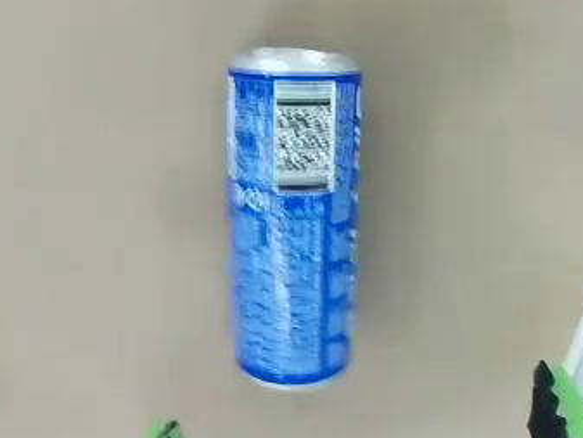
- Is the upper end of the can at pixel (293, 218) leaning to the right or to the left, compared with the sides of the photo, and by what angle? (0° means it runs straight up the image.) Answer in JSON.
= {"direction": "none", "degrees": 0}
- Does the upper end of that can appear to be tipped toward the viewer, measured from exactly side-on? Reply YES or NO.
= YES
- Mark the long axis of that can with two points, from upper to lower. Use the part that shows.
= (294, 47) and (293, 388)
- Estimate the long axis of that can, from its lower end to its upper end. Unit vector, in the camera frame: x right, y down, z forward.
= (0.00, -0.95, -0.32)
